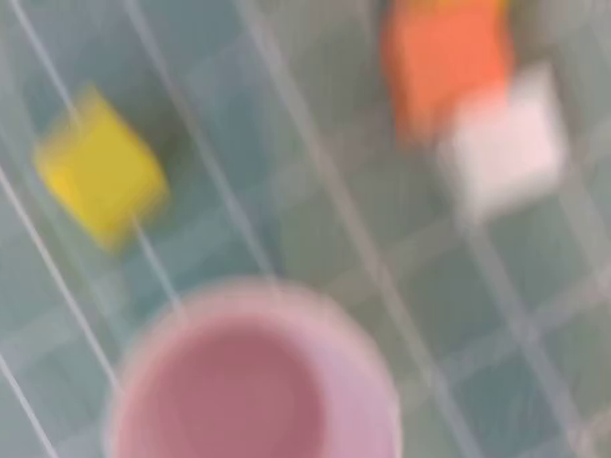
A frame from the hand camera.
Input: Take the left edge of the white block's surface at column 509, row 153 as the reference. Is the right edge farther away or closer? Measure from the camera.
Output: farther away
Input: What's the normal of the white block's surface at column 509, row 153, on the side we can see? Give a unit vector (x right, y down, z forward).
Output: [0.11, 0.03, -0.99]
